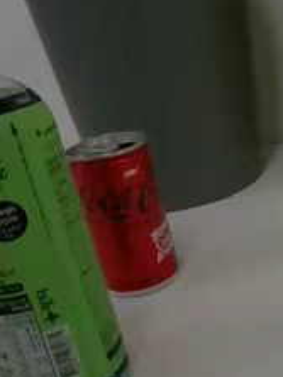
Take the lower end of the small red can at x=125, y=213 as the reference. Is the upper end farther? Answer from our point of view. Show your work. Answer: Ends: upper x=106, y=134; lower x=145, y=291
Axis, lower to upper (right, down, forward): [-0.20, -0.92, -0.33]
Result: no
